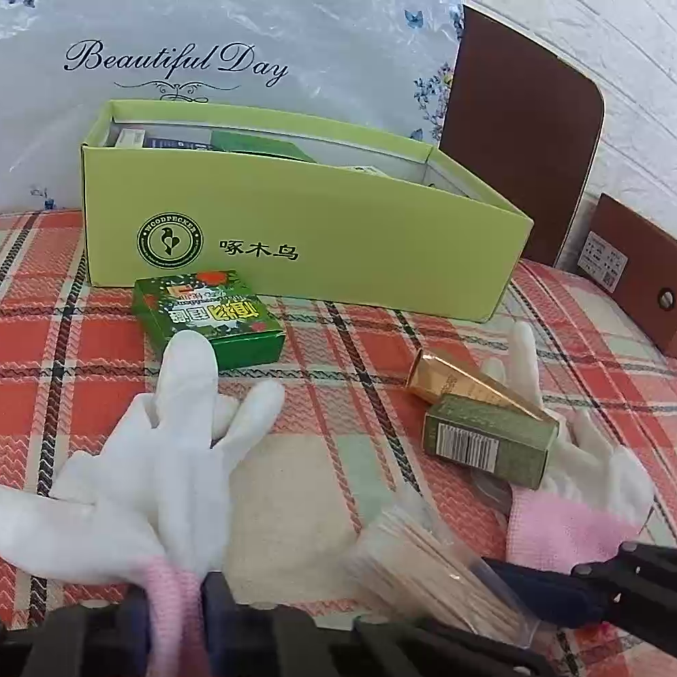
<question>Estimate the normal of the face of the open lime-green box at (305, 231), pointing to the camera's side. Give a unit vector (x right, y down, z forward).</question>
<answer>(0.25, 0.62, -0.74)</answer>
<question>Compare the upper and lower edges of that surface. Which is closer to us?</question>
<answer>the upper edge</answer>
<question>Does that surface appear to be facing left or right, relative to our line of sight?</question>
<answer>right</answer>
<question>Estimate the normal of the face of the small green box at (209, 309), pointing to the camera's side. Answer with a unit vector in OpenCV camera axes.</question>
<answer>(0.28, -0.79, -0.55)</answer>
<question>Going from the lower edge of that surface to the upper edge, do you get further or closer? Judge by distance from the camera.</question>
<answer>further</answer>
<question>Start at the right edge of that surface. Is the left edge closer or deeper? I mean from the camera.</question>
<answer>closer</answer>
